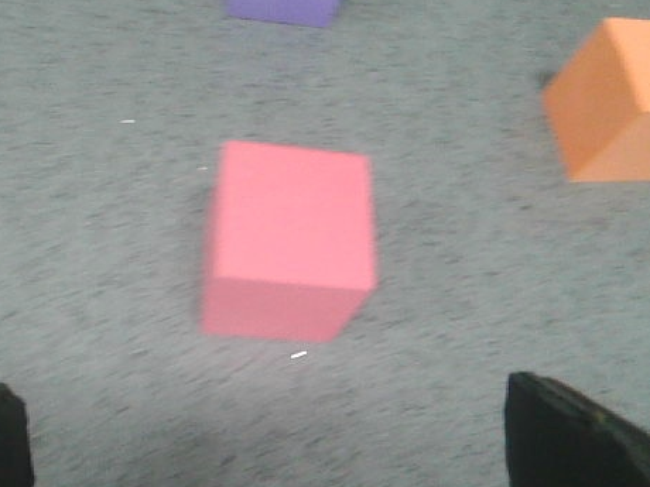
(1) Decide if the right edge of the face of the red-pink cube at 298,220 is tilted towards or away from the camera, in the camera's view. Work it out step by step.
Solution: Normal (right, down, forward): (0.27, -0.45, -0.85)
Result: Away.
